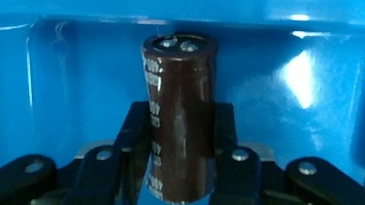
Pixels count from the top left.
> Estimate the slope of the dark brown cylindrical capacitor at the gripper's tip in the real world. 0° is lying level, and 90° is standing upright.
2 degrees
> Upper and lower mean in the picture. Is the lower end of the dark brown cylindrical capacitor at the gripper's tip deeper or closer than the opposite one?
deeper
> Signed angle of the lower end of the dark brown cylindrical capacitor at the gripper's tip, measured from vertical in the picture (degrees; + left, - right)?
-3
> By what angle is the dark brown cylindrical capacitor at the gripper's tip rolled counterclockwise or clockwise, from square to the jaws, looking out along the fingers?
counterclockwise by 1 degree
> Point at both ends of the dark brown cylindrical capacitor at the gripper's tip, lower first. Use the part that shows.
(186, 203) and (177, 34)
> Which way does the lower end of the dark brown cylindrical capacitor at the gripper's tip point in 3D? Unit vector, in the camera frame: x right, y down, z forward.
(0.05, 0.88, 0.47)
